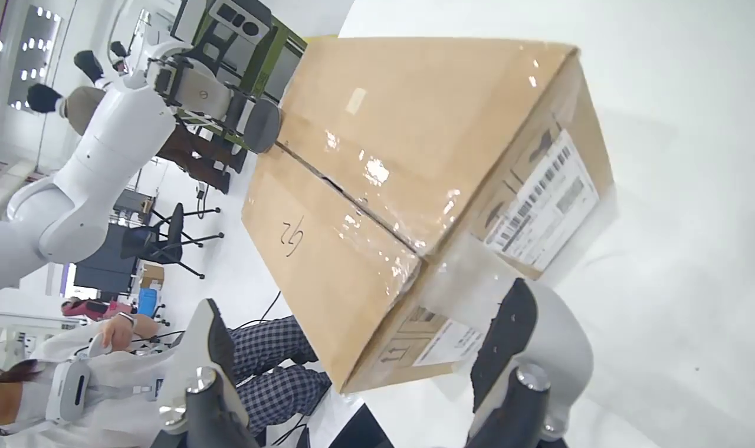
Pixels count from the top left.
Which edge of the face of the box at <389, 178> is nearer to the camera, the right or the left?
Right.
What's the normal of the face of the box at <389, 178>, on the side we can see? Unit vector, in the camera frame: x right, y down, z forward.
[-0.68, -0.25, -0.69]
